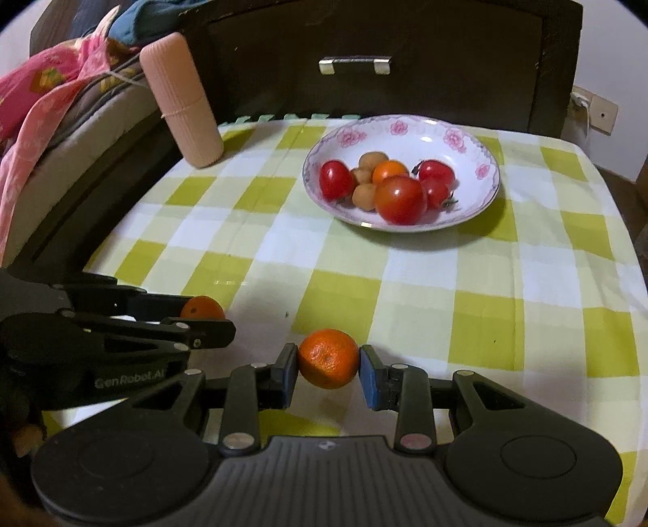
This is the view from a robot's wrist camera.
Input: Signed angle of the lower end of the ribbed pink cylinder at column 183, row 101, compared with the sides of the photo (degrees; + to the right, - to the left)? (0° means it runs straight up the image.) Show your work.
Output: Ends: lower column 209, row 165; upper column 161, row 38
Result: 21
